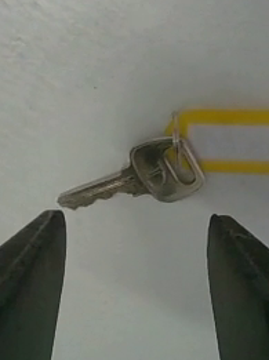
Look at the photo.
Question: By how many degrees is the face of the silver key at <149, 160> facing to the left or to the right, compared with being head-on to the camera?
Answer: to the left by 12 degrees

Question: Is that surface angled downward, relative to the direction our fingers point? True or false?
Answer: false

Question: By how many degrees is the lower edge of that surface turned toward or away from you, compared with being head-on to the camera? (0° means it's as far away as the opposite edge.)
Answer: away from me by 32 degrees

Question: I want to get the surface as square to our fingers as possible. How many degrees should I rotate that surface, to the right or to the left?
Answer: turn it to the right by 12 degrees

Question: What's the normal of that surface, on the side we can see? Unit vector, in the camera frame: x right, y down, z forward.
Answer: [-0.21, 0.55, -0.81]

